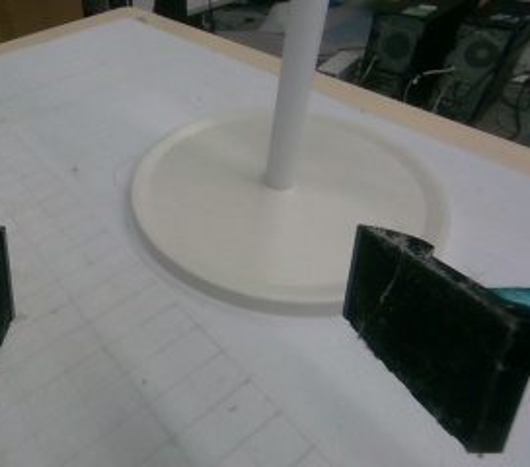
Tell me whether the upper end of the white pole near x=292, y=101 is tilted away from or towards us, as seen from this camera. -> towards
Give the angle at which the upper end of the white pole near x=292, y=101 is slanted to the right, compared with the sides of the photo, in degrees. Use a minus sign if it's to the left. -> 9
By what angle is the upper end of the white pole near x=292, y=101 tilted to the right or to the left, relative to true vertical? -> 0°
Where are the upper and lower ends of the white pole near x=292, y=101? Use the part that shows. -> x=308, y=0 and x=278, y=189
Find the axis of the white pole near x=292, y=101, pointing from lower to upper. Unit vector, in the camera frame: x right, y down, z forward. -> (0.11, -0.73, -0.68)
